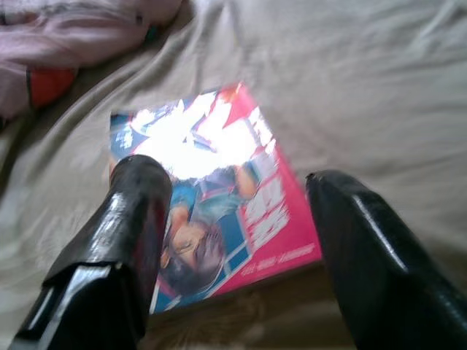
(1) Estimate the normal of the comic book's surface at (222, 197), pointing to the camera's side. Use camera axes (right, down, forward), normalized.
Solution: [-0.13, -0.62, -0.77]
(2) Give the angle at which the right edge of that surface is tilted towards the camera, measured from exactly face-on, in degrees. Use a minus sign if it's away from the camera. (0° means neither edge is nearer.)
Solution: 11
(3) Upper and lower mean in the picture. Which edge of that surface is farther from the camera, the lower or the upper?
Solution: Upper.
